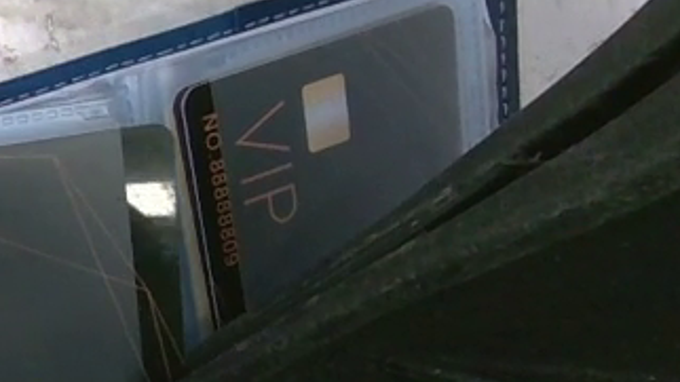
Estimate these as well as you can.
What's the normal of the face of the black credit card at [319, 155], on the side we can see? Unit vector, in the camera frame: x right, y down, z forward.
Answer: x=0.66, y=0.01, z=-0.75
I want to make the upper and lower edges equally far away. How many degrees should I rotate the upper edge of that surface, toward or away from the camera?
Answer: Turn it 2 deg toward the camera.
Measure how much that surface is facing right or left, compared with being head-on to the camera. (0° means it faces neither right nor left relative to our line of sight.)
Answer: 40 deg right.
